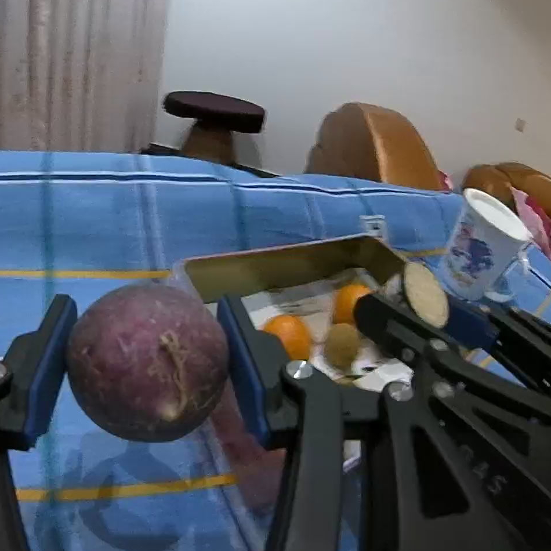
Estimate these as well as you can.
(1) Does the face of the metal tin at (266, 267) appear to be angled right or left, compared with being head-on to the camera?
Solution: right
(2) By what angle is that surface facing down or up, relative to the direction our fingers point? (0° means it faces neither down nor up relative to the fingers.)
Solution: down by 18°
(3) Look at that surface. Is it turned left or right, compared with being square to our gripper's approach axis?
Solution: right
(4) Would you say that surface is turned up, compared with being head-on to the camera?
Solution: nope
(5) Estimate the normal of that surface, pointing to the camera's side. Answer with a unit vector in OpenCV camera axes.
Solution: (0.54, 0.65, -0.53)
